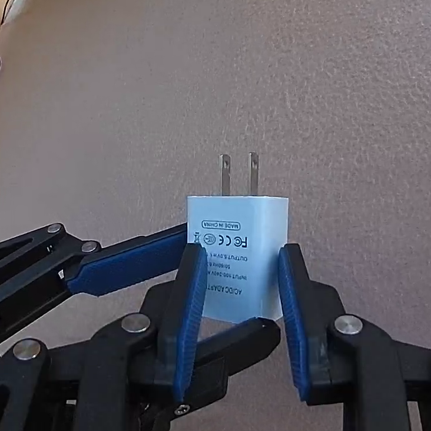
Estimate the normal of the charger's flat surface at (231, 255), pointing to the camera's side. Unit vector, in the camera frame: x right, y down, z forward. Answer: [-0.54, -0.01, -0.84]
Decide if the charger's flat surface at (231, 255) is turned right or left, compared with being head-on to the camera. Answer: Left
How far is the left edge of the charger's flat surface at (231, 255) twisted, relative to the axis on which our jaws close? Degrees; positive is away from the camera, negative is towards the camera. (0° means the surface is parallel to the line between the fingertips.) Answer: 29
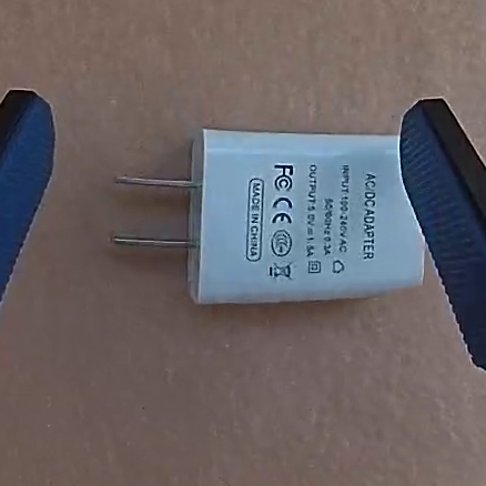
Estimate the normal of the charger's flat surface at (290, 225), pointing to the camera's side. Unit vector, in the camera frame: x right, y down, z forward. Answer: [0.20, 0.14, -0.97]
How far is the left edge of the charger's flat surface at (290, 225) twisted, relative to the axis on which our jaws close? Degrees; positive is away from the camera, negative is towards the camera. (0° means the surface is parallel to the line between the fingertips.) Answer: -9
